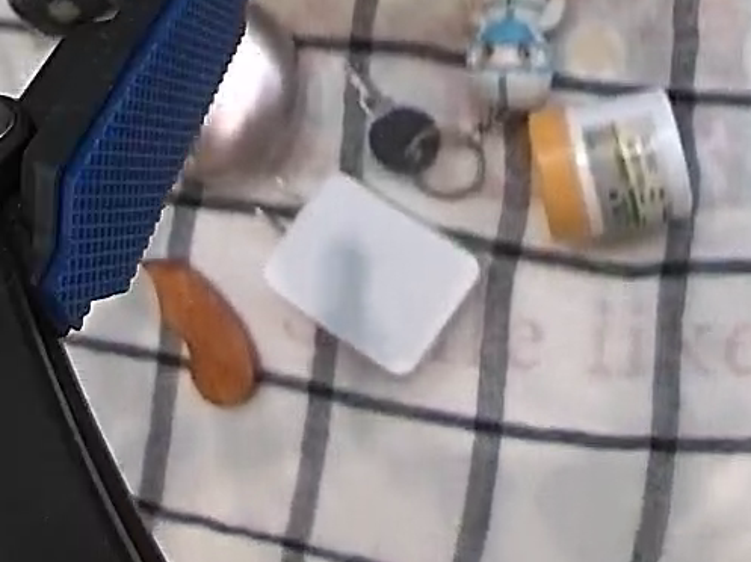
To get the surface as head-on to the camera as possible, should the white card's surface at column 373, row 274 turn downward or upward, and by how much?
Turn it up by 1°.

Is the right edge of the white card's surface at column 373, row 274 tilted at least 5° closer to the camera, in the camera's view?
Yes.

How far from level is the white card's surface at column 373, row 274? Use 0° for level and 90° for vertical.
0°.

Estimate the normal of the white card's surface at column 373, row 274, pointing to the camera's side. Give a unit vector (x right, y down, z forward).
(-0.25, 0.03, -0.97)

